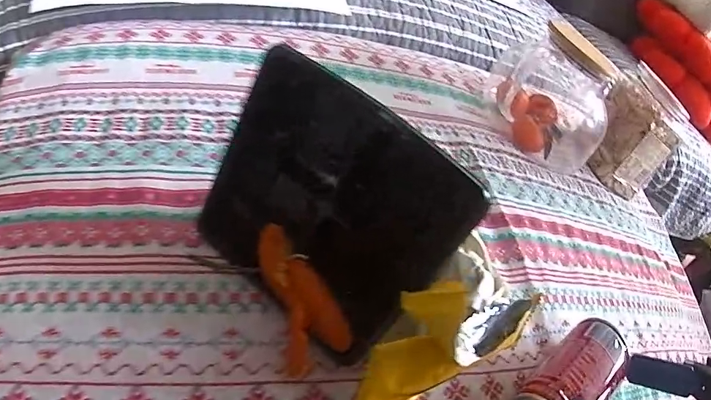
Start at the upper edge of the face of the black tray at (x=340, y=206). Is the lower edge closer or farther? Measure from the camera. farther
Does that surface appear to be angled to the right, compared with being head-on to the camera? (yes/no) no
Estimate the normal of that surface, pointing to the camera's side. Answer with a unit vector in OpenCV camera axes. (-0.36, 0.27, -0.89)
